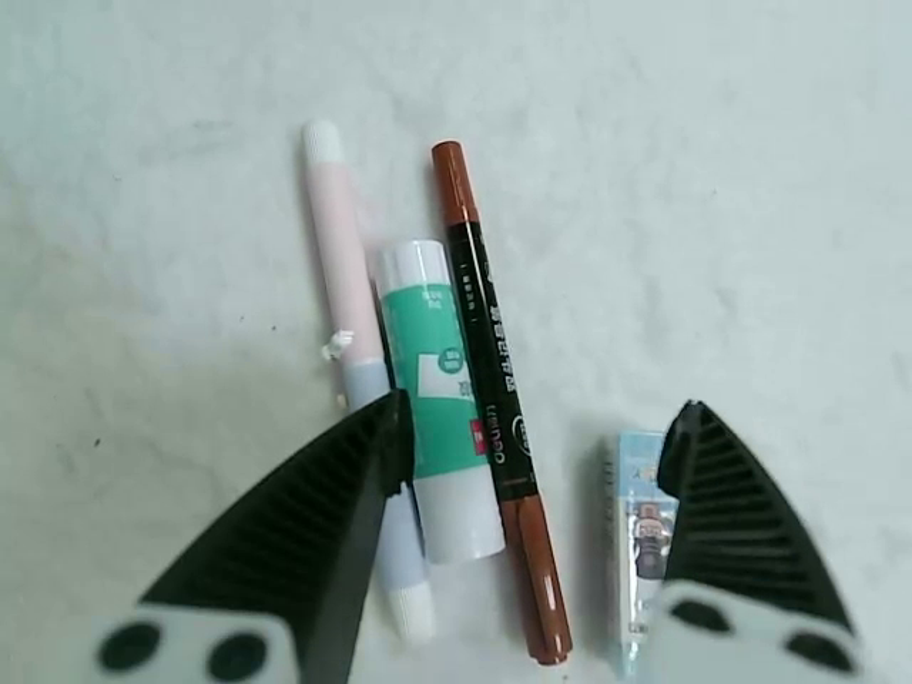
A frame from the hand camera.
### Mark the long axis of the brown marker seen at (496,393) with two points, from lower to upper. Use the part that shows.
(554,664) and (442,141)

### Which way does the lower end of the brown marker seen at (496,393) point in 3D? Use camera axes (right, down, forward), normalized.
[0.20, 0.97, -0.17]

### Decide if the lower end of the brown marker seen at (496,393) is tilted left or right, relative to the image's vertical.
Right.

